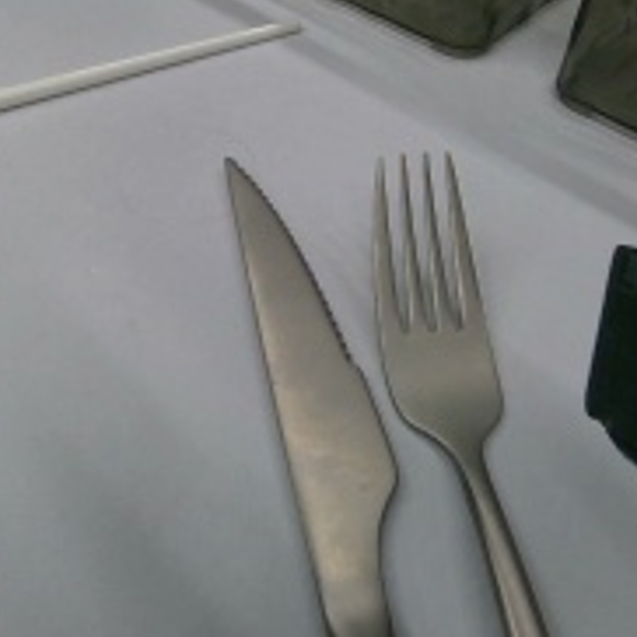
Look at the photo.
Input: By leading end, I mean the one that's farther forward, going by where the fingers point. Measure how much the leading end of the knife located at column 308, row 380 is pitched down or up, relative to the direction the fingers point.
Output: Up by 28 deg.
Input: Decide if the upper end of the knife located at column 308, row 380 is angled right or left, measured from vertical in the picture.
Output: Left.
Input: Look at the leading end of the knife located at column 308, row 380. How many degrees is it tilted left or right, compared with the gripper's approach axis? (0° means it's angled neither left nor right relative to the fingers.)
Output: Left by 9 deg.
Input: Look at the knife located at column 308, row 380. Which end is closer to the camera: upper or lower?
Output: Lower.
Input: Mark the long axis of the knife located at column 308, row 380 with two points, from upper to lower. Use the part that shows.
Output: column 244, row 158 and column 382, row 636
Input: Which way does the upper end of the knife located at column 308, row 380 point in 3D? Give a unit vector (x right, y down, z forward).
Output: (-0.25, -0.79, 0.56)
